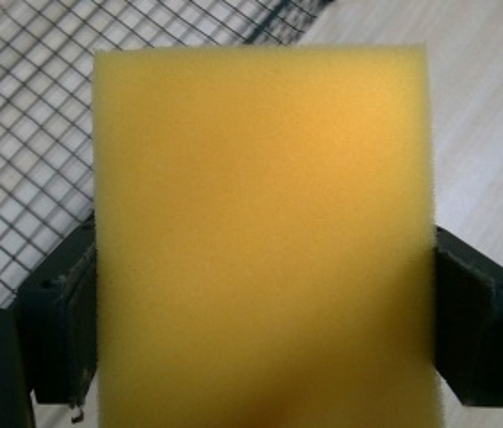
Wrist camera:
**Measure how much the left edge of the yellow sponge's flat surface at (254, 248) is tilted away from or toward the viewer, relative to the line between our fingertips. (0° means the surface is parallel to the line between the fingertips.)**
toward the viewer by 1 degree

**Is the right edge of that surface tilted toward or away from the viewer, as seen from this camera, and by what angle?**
away from the viewer by 5 degrees

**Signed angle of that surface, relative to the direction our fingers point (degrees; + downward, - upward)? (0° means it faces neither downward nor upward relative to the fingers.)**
-17

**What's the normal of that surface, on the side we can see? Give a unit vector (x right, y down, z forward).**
(0.09, 0.01, -1.00)

